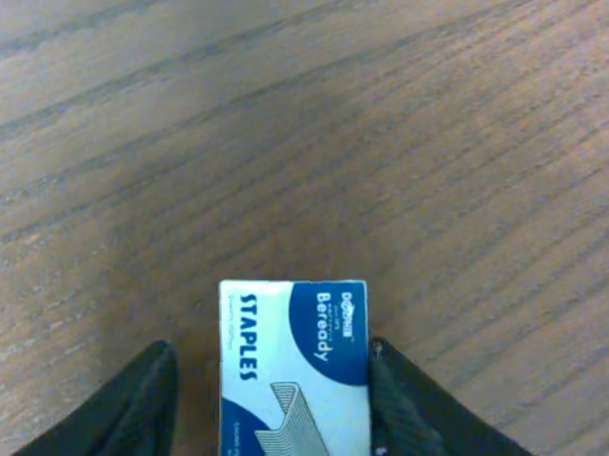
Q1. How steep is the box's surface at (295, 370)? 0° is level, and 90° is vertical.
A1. 2 degrees

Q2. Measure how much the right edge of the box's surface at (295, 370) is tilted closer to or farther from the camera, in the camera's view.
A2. 0 degrees

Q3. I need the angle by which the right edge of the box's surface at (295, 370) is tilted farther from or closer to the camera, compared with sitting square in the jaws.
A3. closer by 3 degrees

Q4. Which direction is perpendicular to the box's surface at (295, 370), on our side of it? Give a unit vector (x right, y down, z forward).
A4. (0.03, -0.14, -0.99)

